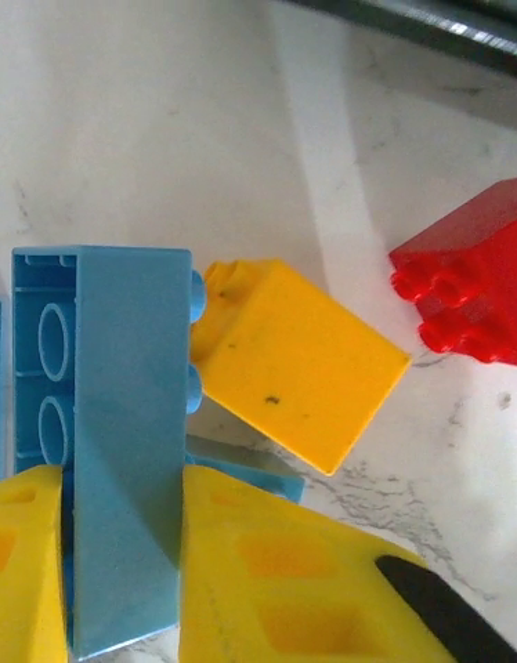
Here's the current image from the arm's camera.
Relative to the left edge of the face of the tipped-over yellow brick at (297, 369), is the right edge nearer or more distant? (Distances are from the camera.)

More distant.

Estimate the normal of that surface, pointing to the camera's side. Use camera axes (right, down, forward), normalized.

(0.34, 0.10, -0.93)

